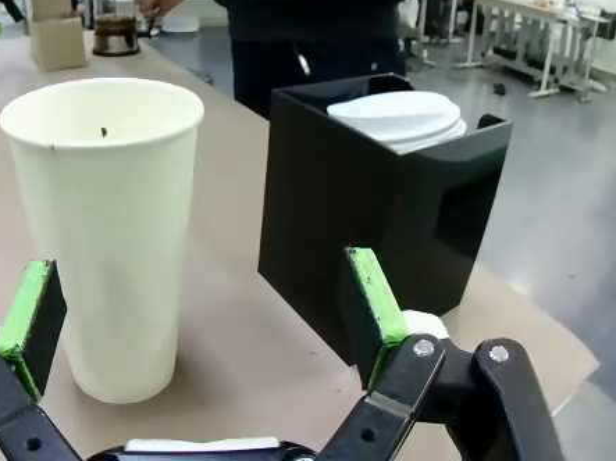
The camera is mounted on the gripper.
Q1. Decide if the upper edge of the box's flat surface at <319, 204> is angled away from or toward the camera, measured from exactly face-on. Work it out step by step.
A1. Normal (right, down, forward): [-0.79, 0.26, -0.56]
Result: toward

